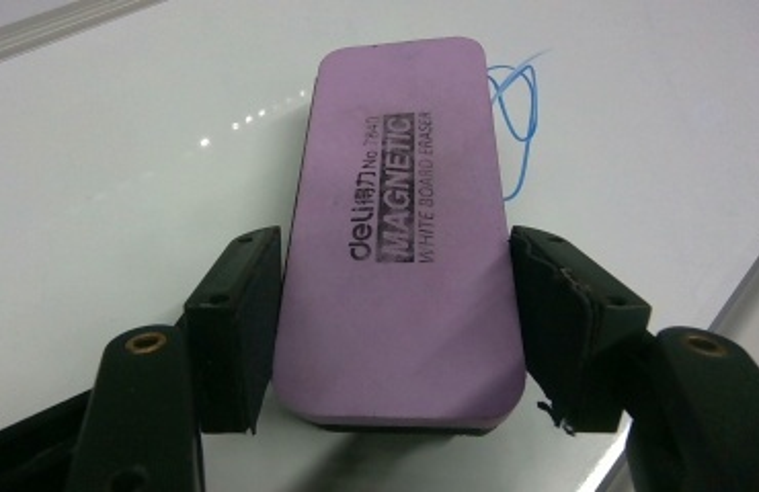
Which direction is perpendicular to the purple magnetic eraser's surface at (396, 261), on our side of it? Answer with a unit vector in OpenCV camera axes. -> [-0.04, -0.47, -0.88]
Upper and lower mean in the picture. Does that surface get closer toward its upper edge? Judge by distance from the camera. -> No.
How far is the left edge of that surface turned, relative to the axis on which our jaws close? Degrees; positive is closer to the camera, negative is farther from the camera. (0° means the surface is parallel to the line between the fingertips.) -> -5
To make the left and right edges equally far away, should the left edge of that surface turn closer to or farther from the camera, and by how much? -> 0 degrees.
